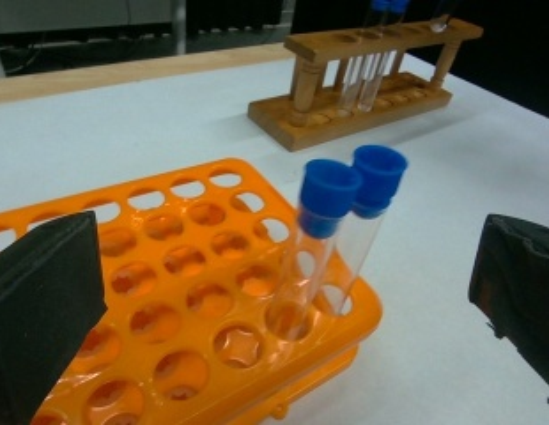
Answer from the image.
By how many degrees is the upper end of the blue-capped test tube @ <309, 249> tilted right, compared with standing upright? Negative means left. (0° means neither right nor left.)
0
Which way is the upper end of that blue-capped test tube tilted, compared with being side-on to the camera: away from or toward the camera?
Toward
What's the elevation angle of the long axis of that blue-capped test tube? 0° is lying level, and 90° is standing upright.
90 deg
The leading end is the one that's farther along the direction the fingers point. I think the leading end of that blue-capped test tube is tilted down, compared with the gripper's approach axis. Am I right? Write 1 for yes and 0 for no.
1
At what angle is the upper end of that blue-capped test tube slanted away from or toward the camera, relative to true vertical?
0 deg
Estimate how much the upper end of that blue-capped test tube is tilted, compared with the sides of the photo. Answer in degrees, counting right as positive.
18
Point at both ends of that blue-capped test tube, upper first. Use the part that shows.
<338, 162> and <280, 338>
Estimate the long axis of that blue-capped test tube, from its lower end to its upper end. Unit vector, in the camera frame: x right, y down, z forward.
x=0.16, y=-0.74, z=-0.65
